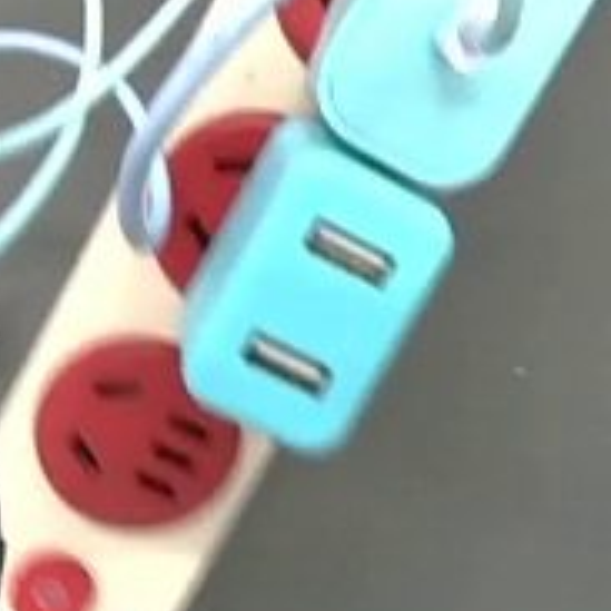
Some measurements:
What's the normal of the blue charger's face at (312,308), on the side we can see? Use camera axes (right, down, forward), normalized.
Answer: [-0.09, 0.32, -0.94]
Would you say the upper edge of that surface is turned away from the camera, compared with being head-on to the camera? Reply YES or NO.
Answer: NO
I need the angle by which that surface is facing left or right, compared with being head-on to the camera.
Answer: 5 deg left
